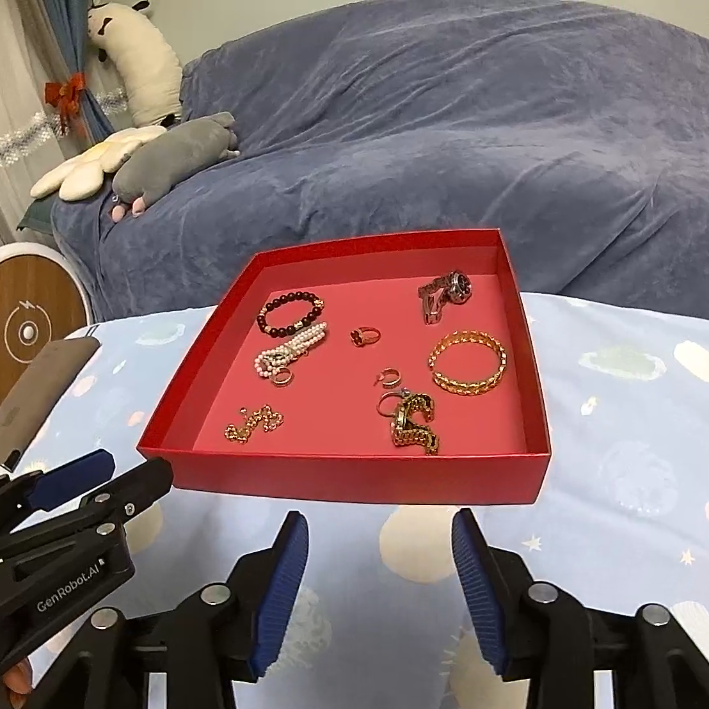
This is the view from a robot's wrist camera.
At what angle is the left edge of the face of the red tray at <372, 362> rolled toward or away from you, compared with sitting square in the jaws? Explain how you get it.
Normal (right, down, forward): [-0.21, -0.73, -0.65]
Line between the fingertips: [1.00, 0.00, -0.06]
Result: away from me by 10 deg
